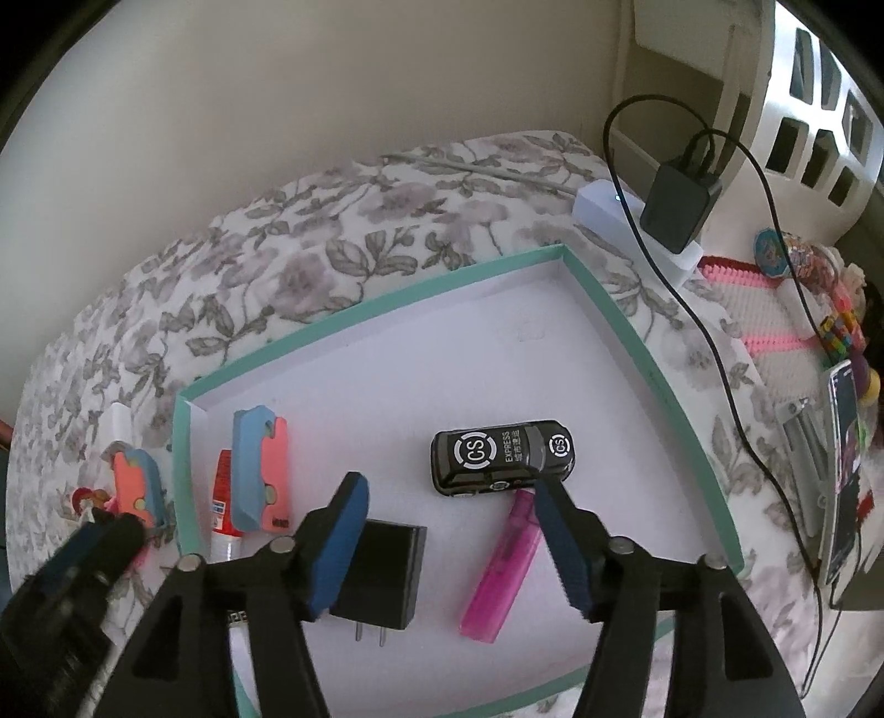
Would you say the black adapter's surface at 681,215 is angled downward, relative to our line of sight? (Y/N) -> Y
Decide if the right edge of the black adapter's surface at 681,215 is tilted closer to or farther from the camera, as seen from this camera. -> closer
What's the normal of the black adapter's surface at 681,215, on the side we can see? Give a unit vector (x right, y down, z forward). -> [-0.74, 0.63, -0.25]
